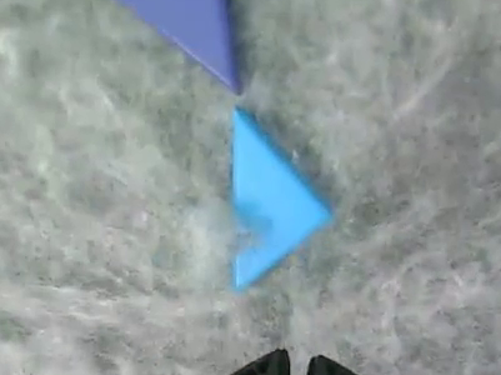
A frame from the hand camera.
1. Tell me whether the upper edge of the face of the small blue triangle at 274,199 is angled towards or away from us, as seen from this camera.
towards
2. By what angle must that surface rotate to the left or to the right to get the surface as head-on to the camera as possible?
turn it 8° right
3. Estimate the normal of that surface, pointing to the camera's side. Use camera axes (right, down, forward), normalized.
(-0.17, 0.24, -0.96)
